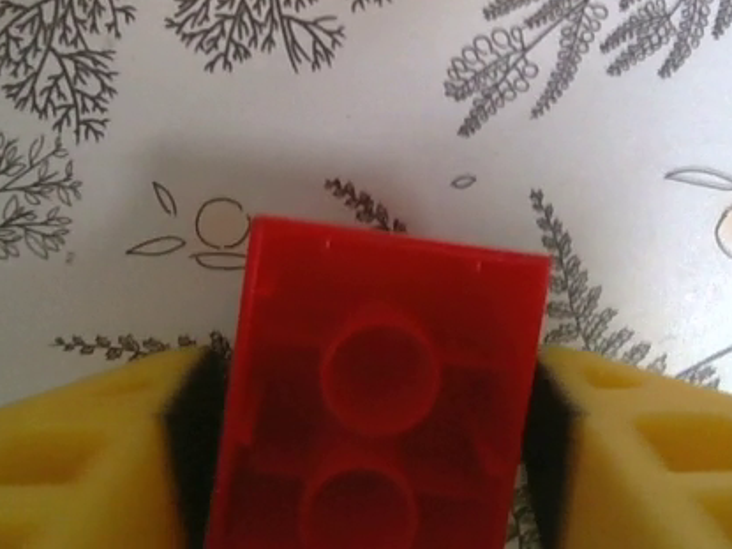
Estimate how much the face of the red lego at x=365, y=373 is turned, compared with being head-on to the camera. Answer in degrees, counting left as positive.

-5

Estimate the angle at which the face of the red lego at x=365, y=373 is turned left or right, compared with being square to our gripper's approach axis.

5° right

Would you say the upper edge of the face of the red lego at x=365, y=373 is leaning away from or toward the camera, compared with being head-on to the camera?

toward

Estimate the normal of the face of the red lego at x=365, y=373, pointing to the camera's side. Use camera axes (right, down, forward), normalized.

x=0.08, y=0.27, z=-0.96

